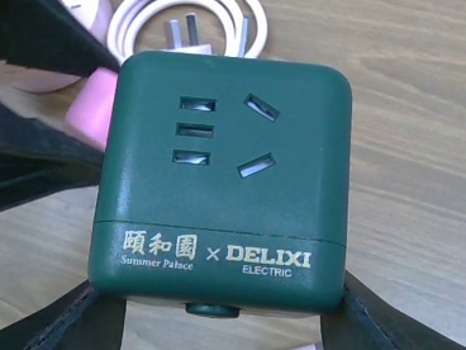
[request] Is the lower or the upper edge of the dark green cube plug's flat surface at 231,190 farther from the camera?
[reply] upper
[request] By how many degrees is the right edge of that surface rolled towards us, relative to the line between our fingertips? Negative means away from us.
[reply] -2
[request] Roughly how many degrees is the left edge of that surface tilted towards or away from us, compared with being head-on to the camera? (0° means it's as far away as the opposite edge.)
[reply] 0°
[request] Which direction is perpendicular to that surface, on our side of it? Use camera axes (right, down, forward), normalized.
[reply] x=0.00, y=-0.29, z=-0.96
